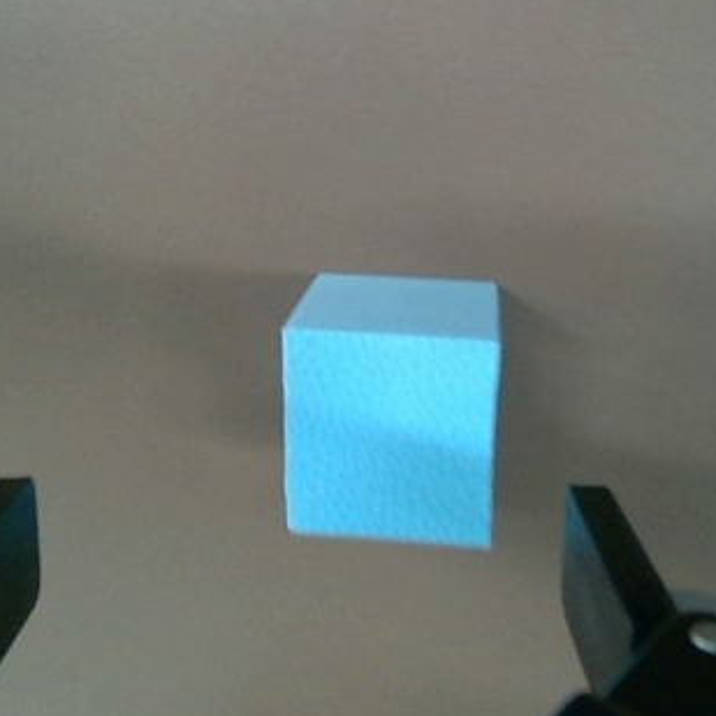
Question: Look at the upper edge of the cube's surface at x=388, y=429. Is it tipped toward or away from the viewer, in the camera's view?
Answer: Toward the viewer.

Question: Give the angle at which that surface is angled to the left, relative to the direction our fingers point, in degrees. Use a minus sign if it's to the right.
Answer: 7

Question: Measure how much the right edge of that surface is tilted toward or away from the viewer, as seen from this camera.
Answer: 6° toward the viewer.

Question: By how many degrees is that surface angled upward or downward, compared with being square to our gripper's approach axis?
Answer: 2° downward.

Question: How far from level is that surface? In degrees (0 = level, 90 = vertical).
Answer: 0°.

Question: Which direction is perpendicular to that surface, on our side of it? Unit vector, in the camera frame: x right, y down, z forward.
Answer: (-0.12, 0.34, -0.93)

